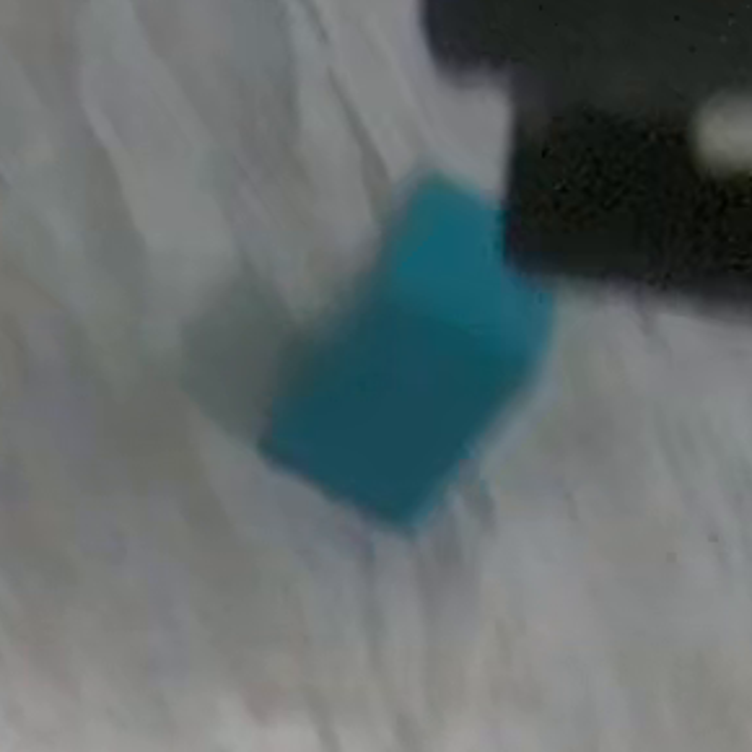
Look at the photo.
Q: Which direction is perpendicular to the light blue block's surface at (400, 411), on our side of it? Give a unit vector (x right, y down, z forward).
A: (-0.13, 0.38, -0.91)
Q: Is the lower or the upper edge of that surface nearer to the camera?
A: upper
